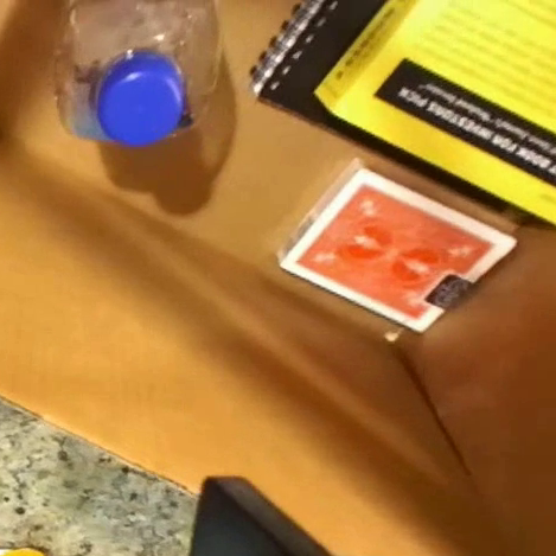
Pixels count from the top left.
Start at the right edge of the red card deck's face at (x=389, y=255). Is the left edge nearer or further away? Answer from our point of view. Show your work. Normal (right, down, forward): (0.12, 0.47, -0.87)
Result: Nearer
